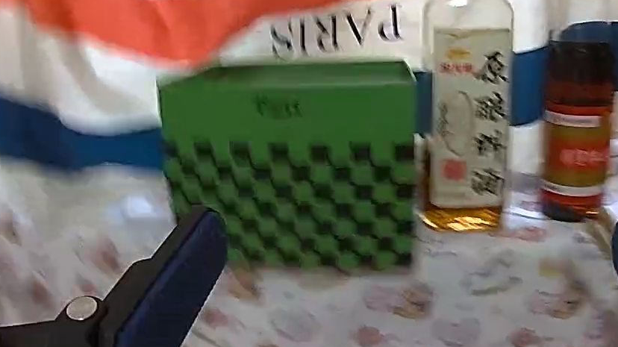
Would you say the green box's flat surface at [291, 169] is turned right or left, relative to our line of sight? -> Left.
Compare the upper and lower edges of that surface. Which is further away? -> Lower.
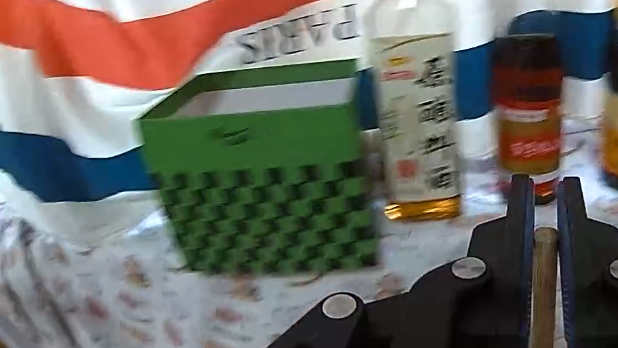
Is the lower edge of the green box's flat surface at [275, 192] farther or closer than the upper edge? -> Farther.
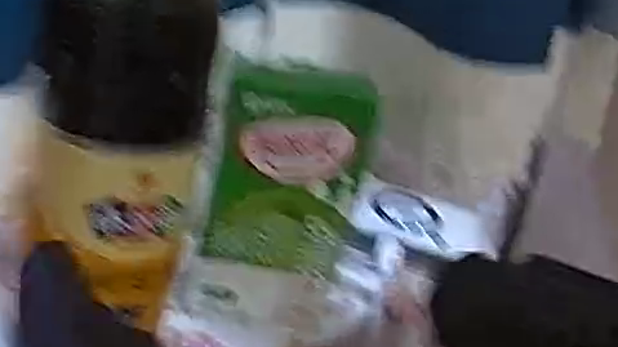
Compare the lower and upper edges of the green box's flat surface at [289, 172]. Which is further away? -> Lower.
